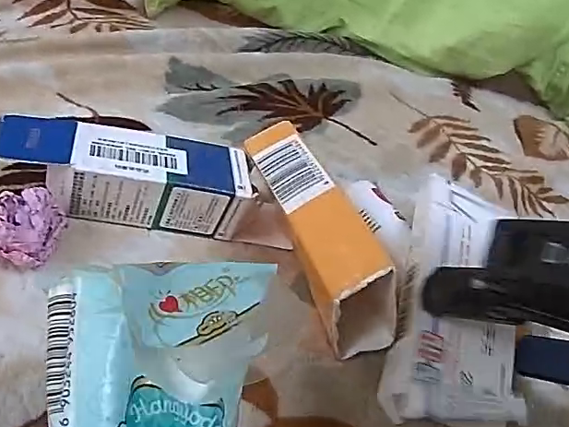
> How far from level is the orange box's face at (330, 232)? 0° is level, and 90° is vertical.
34 deg
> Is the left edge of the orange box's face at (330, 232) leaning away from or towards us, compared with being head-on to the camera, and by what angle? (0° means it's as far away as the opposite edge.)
Away by 14 deg
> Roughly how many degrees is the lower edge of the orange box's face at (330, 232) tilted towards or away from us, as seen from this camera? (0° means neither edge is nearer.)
Towards by 42 deg
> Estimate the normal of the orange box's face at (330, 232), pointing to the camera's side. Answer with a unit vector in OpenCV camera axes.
x=-0.24, y=-0.68, z=-0.69
